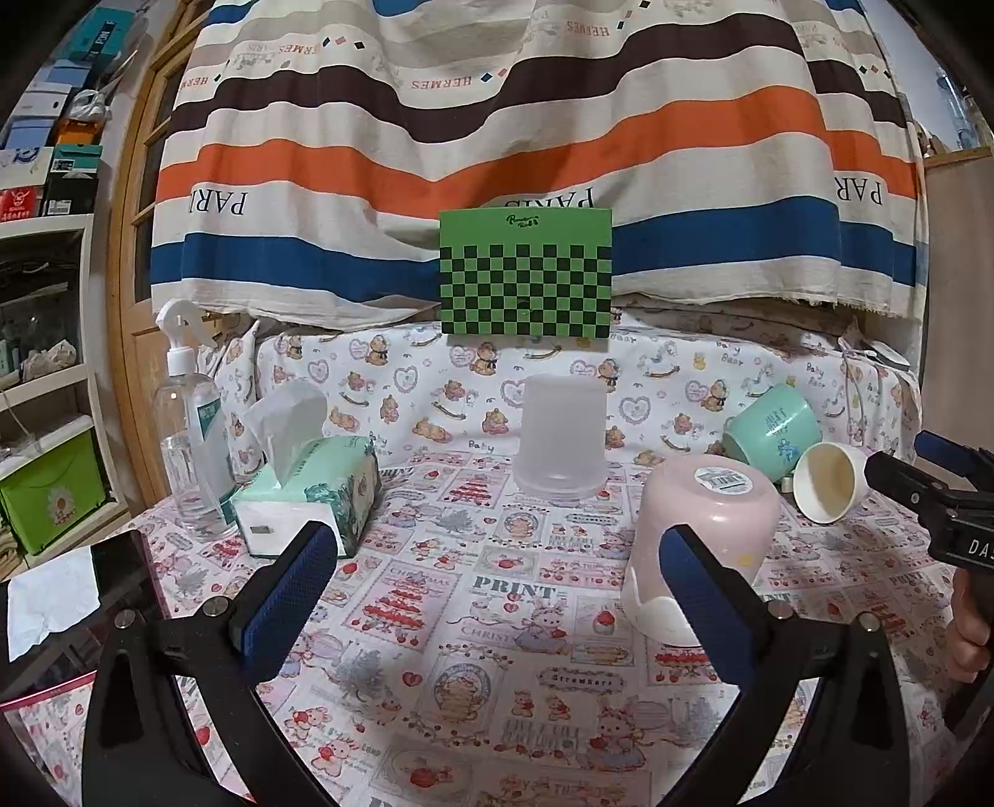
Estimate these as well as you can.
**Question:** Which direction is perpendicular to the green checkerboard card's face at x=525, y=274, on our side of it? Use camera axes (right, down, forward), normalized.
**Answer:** [-0.17, 0.33, -0.93]

